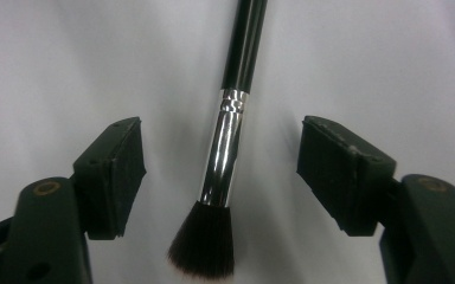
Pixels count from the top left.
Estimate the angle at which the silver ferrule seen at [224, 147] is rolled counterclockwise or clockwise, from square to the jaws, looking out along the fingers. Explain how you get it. Ends: upper [235, 89]; lower [213, 206]
Axis, lower to upper (right, down, forward): x=0.18, y=-0.98, z=0.08
Fingers: x=-0.09, y=-0.31, z=0.95
Result: CW by 11 deg
